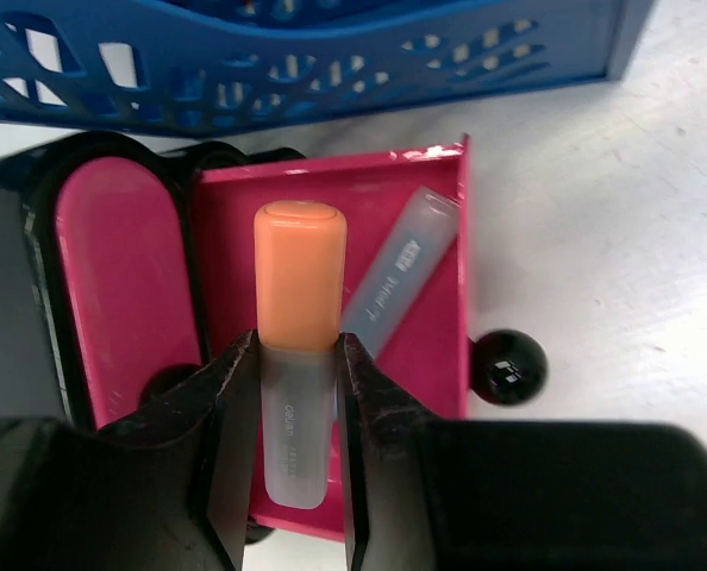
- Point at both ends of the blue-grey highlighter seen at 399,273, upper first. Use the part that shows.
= 444,196 and 356,348
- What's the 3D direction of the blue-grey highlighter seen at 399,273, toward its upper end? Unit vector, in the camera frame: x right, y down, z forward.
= x=0.46, y=-0.83, z=-0.32
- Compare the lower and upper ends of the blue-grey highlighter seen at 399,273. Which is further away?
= Lower.
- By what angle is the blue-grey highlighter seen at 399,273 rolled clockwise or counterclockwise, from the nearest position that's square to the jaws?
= 28 degrees clockwise.
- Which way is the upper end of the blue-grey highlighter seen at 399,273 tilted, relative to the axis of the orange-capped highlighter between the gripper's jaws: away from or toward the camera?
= Away.
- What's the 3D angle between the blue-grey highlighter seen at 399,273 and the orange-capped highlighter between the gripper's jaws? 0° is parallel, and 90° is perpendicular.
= 24 degrees.
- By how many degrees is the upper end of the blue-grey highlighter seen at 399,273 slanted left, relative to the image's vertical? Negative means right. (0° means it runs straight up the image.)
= -30
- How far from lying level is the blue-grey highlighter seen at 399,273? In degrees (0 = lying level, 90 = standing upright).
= 4 degrees.
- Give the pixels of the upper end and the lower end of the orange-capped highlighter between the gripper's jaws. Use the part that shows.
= 303,201 and 295,508
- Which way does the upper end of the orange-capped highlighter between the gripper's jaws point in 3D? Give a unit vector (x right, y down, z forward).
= x=0.08, y=-0.88, z=-0.47
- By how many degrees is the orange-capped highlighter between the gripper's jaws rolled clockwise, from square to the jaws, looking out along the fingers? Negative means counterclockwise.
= 3
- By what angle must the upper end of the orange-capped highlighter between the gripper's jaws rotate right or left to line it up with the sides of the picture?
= Turn it 1 degree left.
